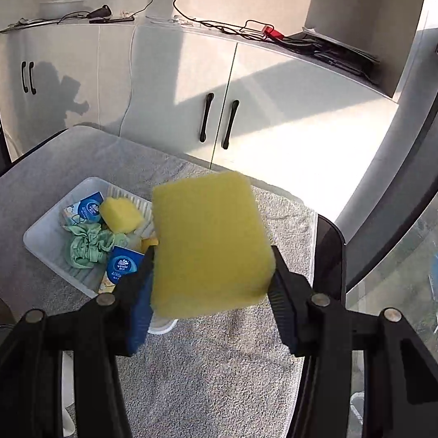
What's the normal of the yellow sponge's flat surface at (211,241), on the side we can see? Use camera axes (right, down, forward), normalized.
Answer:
(-0.03, -0.57, -0.82)
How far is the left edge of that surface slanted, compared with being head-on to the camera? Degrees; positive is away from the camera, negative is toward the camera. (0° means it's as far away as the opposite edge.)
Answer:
3
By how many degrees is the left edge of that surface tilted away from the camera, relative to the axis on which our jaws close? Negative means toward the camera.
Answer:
3
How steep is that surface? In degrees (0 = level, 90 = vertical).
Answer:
15°
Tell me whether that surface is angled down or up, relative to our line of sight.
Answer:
Up
